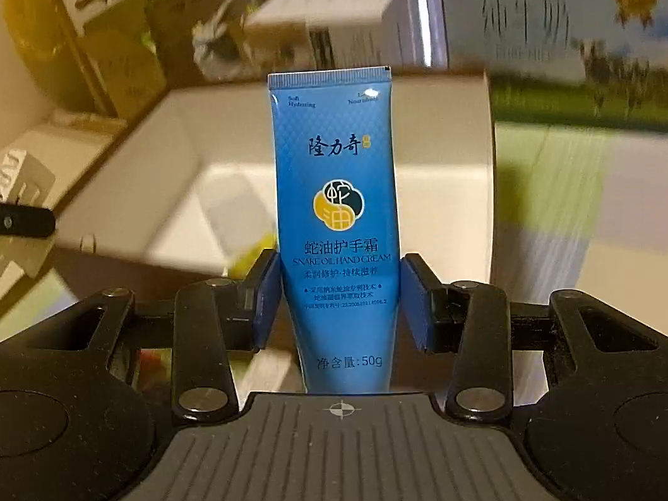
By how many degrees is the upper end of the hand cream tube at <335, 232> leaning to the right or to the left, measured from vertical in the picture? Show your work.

Ends: upper <328, 69>; lower <342, 395>
Result: To the left by 2°.

